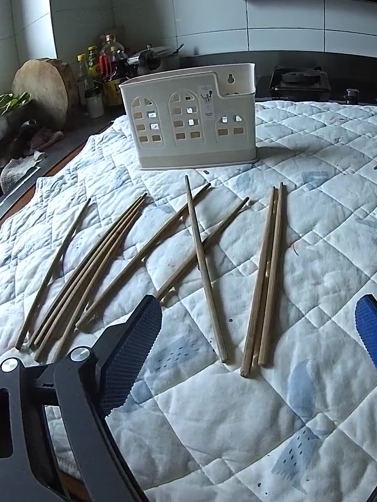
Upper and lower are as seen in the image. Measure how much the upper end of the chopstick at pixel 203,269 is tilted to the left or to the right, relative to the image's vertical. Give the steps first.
Ends: upper 186,175; lower 225,362
Result: Left by 12 deg.
